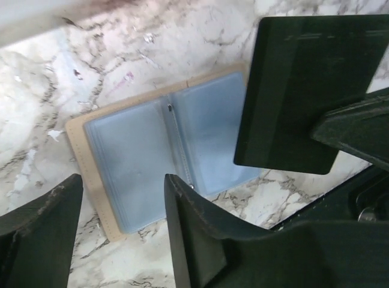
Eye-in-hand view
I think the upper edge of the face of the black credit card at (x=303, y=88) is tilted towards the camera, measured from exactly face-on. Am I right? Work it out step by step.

Normal (right, down, forward): x=-0.01, y=0.51, z=-0.86
Result: Yes

